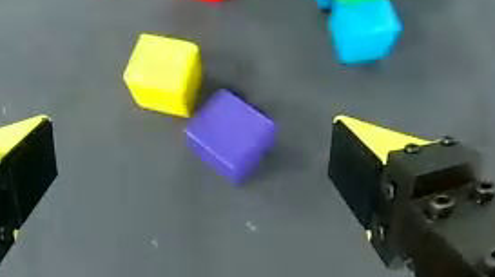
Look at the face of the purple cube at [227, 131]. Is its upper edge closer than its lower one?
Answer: no
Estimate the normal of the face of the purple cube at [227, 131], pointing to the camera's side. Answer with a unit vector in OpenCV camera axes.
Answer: x=0.02, y=-0.32, z=-0.95
